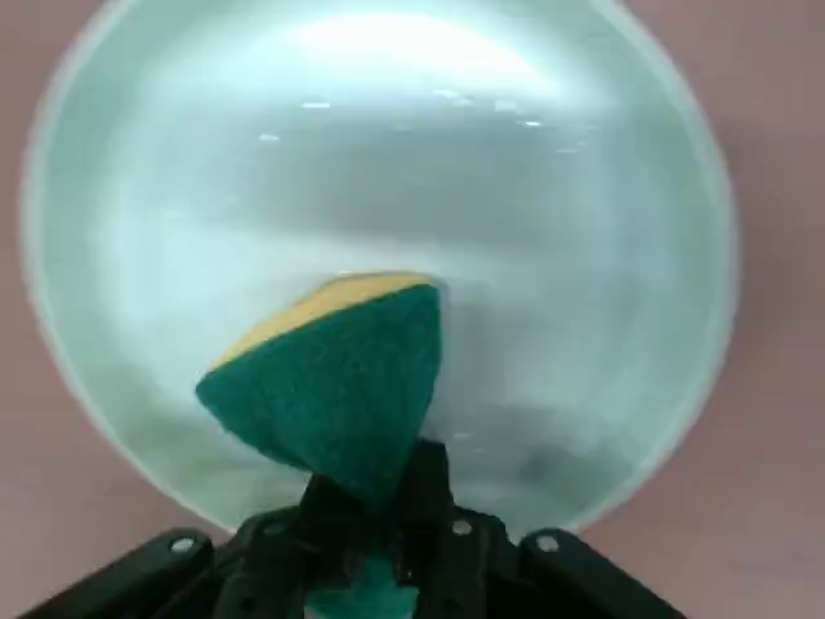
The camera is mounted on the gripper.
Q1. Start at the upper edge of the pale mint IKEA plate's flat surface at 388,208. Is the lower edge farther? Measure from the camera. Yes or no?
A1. yes

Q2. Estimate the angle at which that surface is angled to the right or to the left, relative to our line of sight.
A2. 7° left

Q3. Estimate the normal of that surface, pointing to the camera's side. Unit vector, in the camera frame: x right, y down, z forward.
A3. [-0.08, 0.38, -0.92]

